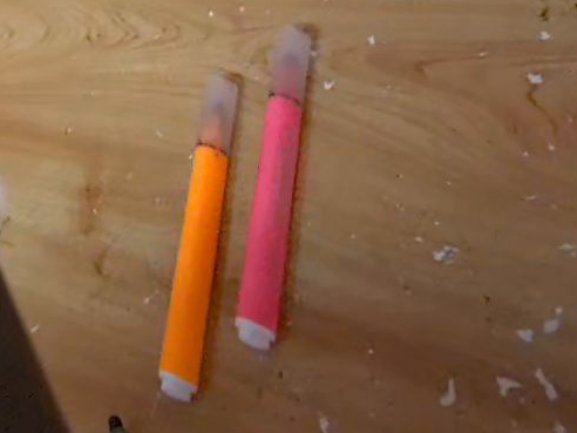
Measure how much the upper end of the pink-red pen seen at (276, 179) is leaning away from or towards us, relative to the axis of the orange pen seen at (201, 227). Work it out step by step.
Ends: upper (294, 26); lower (255, 347)
Axis, lower to upper (right, down, forward): (0.19, -0.92, 0.35)
Other ends: upper (224, 75); lower (176, 399)
Other axis, lower to upper: (0.18, -0.93, 0.33)
Result: 1° away

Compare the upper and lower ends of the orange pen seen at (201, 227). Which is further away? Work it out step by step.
Ends: upper (224, 75); lower (176, 399)
Axis, lower to upper (right, down, forward): (0.18, -0.93, 0.33)
Result: upper

